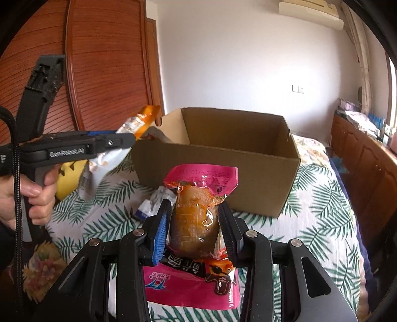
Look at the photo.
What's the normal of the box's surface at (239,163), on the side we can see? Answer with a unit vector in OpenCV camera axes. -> x=-0.37, y=0.54, z=-0.75
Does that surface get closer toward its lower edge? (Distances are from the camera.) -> No
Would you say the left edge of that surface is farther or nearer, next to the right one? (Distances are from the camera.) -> Farther
